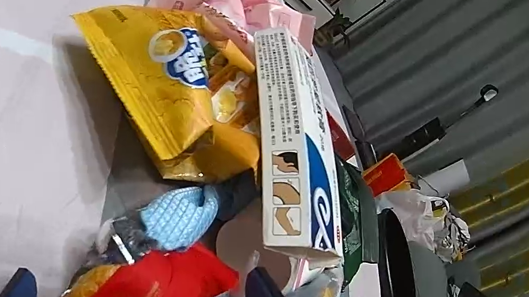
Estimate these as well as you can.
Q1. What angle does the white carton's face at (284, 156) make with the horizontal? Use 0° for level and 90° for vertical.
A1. 51°

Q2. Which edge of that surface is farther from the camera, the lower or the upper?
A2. upper

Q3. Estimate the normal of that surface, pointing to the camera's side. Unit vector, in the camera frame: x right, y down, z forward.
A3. [0.00, -0.46, -0.89]

